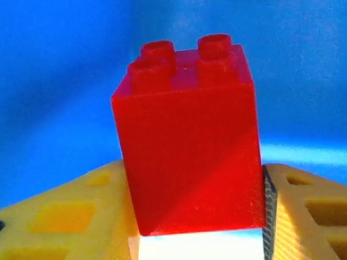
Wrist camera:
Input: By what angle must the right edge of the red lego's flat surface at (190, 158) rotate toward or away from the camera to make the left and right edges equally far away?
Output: Turn it away from the camera by 2°.
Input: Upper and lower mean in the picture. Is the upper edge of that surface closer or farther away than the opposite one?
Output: Closer.
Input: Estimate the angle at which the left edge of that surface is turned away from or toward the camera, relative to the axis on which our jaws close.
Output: Away by 1°.
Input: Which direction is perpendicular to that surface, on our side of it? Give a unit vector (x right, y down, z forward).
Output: [-0.08, 0.44, -0.89]
